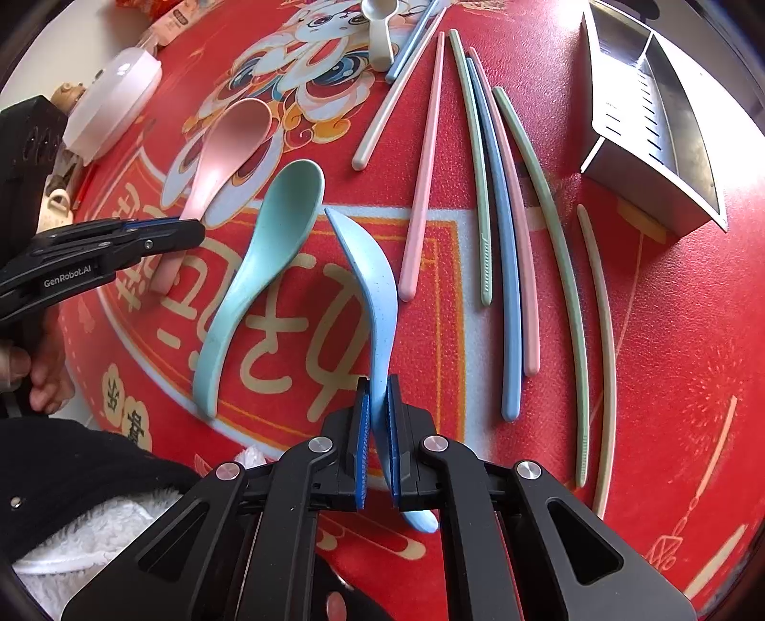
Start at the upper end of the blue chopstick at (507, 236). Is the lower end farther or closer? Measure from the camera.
Closer.
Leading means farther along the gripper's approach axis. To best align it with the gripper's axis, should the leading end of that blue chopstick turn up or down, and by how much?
Turn it down by 68 degrees.
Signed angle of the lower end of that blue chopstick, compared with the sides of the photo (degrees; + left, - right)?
-6
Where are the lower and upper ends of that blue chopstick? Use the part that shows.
(509, 421) and (468, 58)
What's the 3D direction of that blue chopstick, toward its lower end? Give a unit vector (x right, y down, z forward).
x=-0.03, y=0.99, z=-0.15
